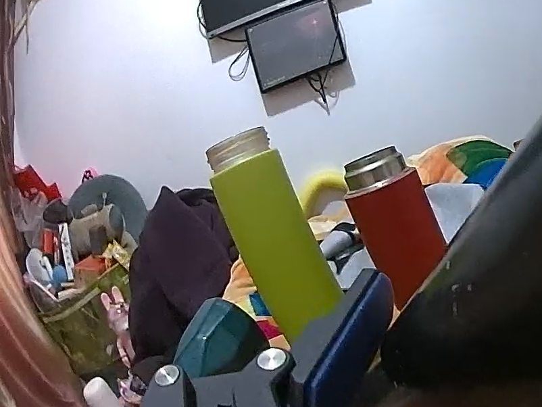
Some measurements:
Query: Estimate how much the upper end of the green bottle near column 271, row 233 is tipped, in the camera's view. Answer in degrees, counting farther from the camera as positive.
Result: -8
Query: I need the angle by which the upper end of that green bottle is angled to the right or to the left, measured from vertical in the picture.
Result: 23° to the left.
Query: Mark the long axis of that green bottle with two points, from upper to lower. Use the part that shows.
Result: column 236, row 134 and column 316, row 327
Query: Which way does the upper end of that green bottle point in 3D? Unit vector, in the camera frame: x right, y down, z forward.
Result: [-0.37, -0.93, -0.06]
